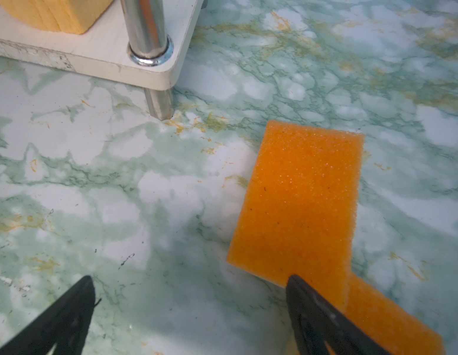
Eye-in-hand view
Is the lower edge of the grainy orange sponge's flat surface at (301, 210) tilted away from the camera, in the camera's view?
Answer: no
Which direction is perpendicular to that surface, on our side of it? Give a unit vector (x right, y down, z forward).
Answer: [-0.07, -0.43, -0.90]
